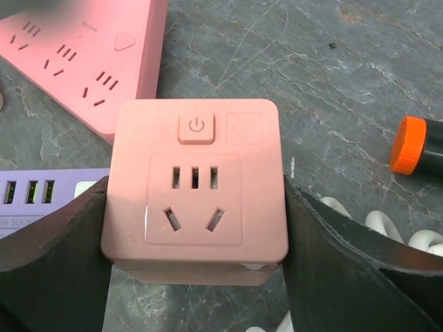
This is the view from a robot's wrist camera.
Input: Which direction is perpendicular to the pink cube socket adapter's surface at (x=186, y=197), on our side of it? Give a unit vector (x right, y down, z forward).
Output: [0.02, -0.38, -0.93]
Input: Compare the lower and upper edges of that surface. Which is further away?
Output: upper
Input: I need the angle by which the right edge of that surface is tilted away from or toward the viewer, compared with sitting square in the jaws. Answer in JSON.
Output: {"direction": "toward", "degrees": 2}
